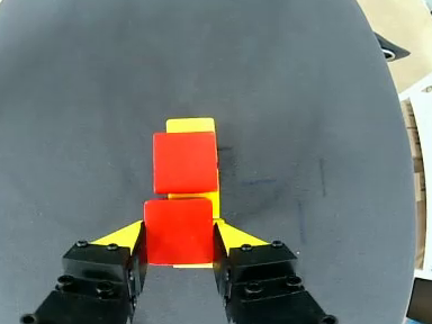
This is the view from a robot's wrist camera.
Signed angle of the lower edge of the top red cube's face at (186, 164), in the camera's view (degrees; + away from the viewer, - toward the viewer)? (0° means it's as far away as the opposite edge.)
-8
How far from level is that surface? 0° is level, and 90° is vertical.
0°
